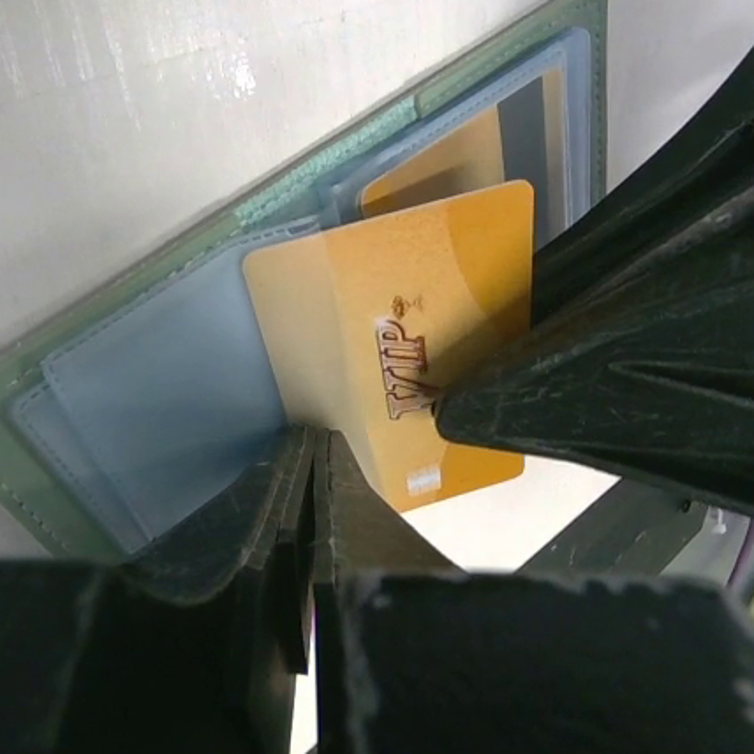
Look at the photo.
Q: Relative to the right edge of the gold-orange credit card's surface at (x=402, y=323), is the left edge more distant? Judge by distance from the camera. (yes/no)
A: no
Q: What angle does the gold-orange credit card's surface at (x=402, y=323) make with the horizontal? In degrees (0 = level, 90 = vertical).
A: 27 deg
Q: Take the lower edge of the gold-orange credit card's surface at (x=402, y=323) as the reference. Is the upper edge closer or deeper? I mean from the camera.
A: closer
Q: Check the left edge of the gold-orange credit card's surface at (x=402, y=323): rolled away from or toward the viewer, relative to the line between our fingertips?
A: toward the viewer
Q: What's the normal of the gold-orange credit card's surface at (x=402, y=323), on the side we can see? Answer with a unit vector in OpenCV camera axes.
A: [0.25, 0.59, -0.77]
